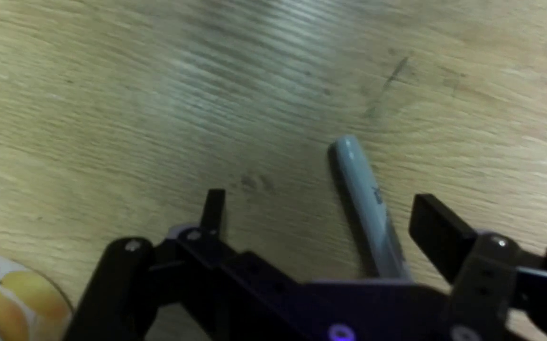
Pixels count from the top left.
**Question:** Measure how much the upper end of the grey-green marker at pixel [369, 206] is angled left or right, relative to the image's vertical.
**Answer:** left by 21°

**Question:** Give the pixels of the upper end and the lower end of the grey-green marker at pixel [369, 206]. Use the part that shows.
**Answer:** [342, 136] and [399, 283]

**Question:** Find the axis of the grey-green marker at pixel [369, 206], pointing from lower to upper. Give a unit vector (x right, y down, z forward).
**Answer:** [-0.35, -0.94, 0.04]

